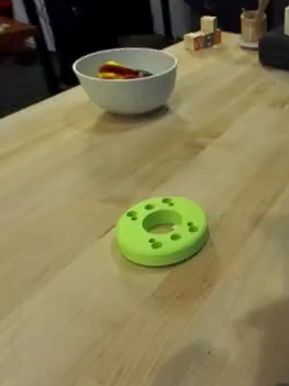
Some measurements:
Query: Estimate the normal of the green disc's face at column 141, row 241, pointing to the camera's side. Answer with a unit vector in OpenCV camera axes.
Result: x=-0.15, y=-0.80, z=-0.58
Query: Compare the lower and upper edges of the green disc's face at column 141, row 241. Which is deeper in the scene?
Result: Upper.
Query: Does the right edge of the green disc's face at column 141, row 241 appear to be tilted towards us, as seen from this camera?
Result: Yes.
